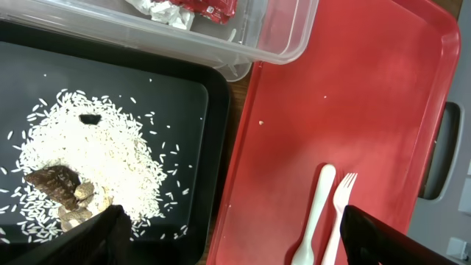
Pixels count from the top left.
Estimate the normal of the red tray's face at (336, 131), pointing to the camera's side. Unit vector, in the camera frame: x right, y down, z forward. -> (0.33, 0.13, -0.94)
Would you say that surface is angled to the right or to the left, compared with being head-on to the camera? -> to the right
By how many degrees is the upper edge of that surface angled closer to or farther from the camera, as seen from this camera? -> closer to the camera by 10°
